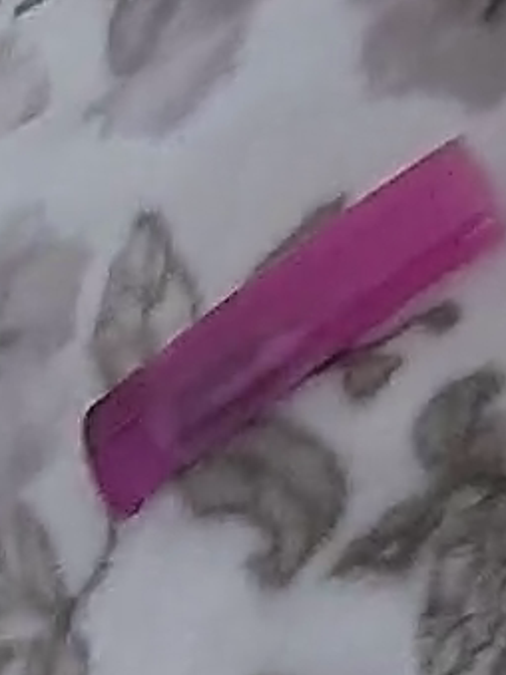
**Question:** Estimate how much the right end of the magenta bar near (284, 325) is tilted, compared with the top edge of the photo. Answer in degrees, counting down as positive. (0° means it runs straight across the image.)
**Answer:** -38

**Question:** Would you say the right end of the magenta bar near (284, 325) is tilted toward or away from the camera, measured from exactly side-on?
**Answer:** Toward

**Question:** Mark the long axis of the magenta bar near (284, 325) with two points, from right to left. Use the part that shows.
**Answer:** (489, 176) and (91, 487)

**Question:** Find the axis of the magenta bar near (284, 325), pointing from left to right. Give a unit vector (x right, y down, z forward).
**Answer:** [0.78, -0.56, -0.28]

